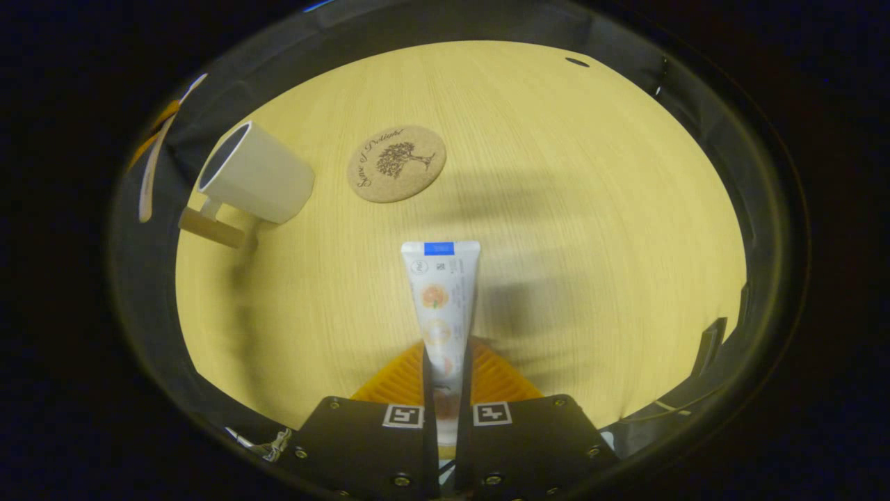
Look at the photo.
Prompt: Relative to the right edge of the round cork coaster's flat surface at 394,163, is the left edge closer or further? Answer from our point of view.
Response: Further.

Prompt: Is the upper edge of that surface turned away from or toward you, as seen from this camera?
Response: Away.

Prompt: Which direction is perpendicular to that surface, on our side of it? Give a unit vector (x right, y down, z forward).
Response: [-0.12, -0.20, -0.97]

